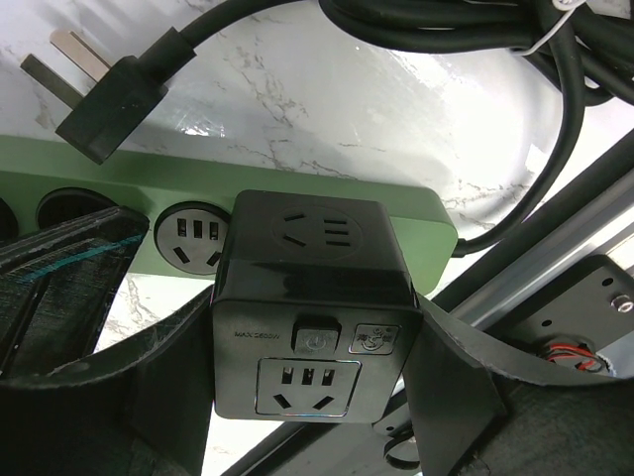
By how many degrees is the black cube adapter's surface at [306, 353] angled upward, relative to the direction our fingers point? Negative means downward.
17
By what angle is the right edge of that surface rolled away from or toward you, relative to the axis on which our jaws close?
Away by 2 degrees.
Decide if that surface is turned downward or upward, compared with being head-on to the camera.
Down.
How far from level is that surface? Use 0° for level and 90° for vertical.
3 degrees.
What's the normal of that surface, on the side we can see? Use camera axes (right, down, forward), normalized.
[0.05, 0.53, -0.85]
